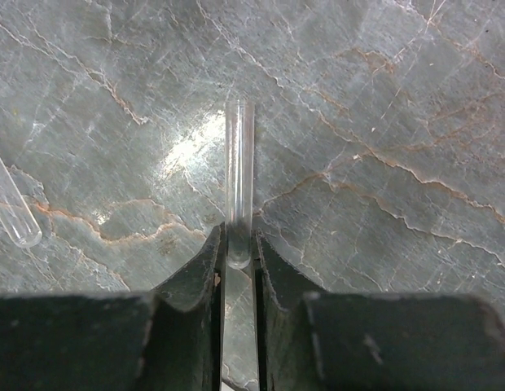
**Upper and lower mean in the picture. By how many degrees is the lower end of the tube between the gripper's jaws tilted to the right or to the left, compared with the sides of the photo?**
to the left by 1°

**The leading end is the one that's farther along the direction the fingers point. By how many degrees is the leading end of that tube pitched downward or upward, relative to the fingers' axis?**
upward by 45°

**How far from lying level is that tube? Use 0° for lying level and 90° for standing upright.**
1°

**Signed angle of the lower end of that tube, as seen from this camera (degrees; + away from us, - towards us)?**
4

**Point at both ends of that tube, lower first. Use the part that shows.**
column 237, row 269 and column 241, row 100

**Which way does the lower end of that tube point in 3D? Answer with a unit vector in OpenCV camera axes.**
[-0.03, 0.99, 0.10]

